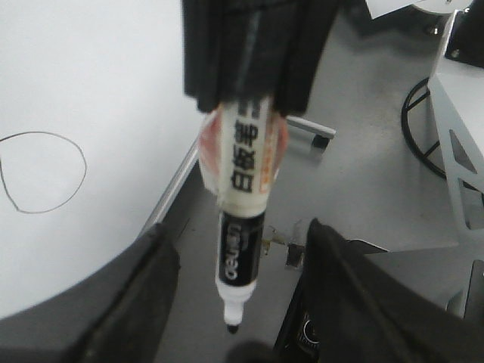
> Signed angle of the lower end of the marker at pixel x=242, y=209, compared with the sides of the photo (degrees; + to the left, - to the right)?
5
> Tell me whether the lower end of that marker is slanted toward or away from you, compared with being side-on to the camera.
Away.
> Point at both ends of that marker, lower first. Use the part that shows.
x=230, y=332 and x=252, y=95
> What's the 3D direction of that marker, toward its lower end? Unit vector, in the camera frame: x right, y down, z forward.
x=-0.07, y=0.78, z=0.63
